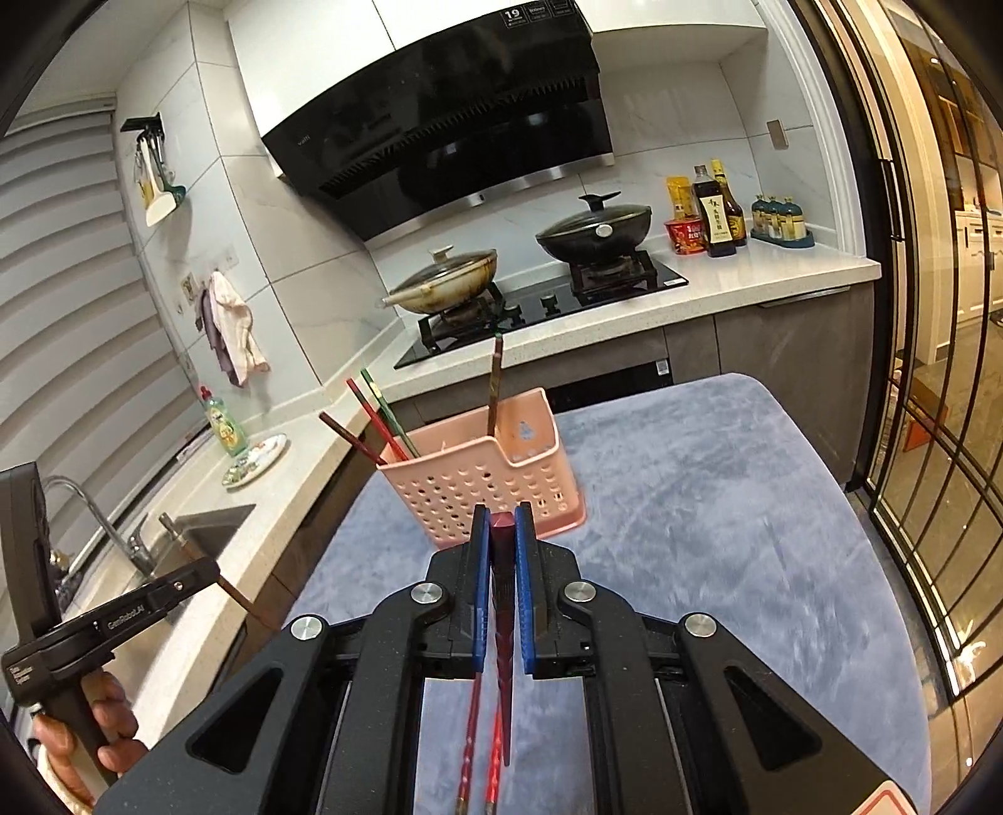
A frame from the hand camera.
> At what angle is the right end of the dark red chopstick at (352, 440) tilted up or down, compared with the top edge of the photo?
38° down
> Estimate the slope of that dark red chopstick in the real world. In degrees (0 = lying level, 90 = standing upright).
67°
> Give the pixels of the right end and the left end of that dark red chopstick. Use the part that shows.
(385, 465) and (319, 413)
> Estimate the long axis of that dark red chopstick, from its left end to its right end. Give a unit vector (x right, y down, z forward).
(0.70, 0.63, 0.33)
